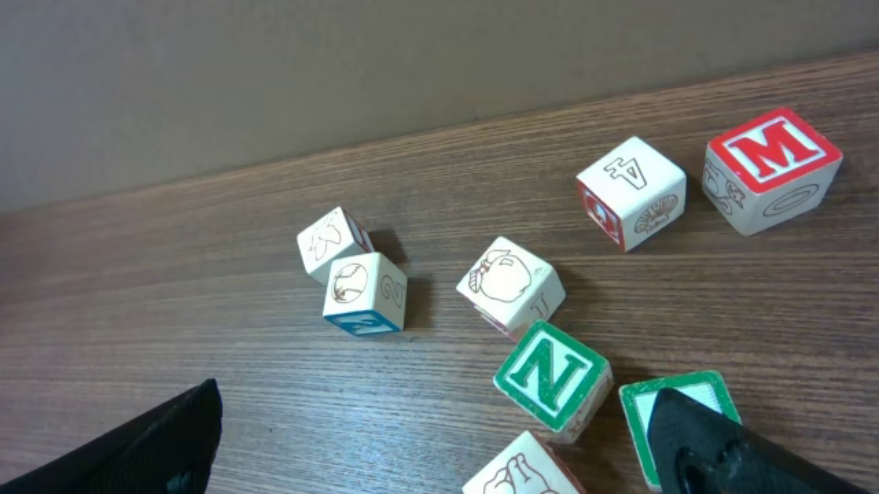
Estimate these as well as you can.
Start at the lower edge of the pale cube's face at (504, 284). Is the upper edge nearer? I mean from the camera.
No

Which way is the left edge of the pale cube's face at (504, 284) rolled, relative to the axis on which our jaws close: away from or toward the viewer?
Away

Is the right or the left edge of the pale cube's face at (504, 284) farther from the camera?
Left

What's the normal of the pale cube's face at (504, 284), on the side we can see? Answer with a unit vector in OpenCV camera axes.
(-0.39, -0.48, -0.79)

